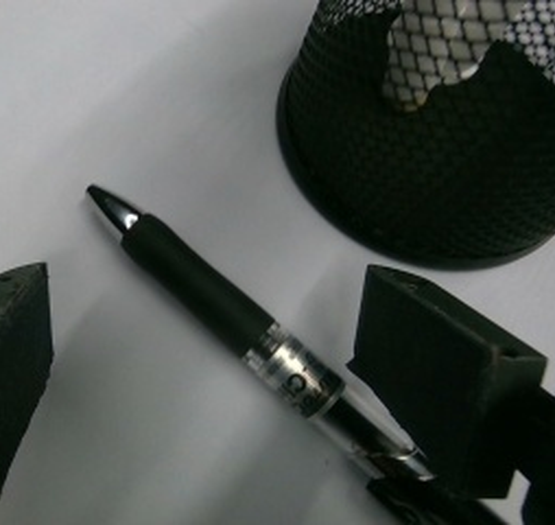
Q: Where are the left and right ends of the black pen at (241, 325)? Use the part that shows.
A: (92, 184) and (418, 492)
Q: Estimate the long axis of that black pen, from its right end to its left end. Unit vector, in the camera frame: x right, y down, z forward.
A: (-0.74, -0.67, 0.03)
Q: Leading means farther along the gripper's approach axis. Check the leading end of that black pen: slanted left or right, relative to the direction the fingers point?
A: Left.
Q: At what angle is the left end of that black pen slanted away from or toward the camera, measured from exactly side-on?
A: 0 degrees.
